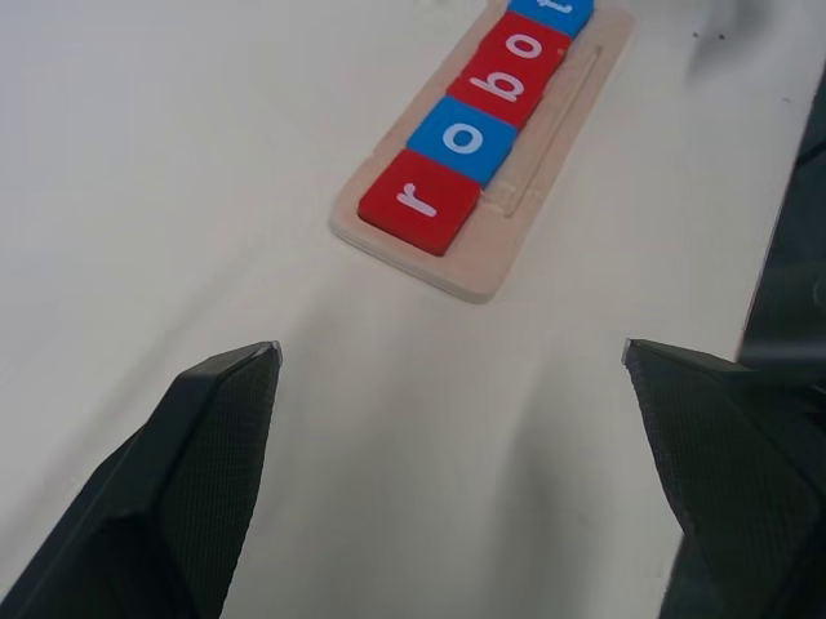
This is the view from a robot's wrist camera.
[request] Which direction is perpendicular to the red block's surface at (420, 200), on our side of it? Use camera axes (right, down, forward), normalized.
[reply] (0.08, -0.44, -0.90)
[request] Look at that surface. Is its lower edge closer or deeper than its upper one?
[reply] closer
